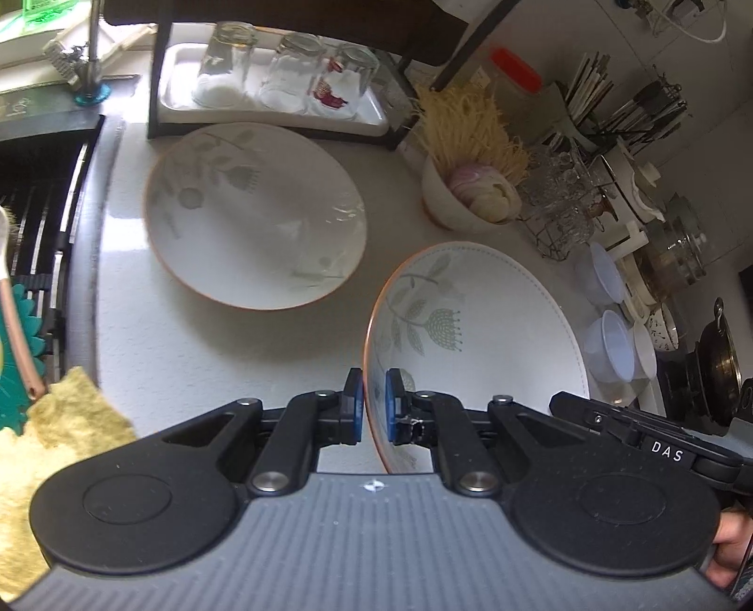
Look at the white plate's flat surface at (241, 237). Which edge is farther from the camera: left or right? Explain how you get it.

Normal (right, down, forward): [0.51, -0.36, -0.78]
Result: Right

